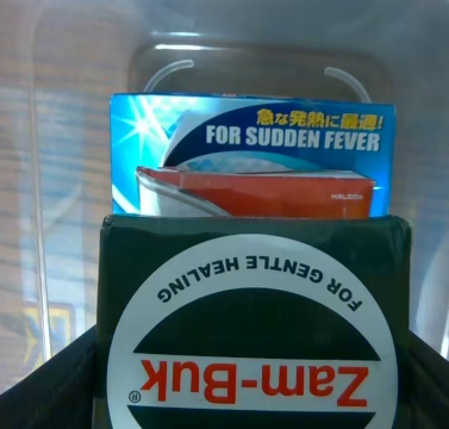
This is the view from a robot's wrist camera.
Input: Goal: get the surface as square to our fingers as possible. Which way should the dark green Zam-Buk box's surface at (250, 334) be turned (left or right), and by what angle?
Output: turn it left by 2°
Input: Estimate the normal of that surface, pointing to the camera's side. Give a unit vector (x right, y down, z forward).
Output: x=-0.05, y=-0.06, z=-1.00
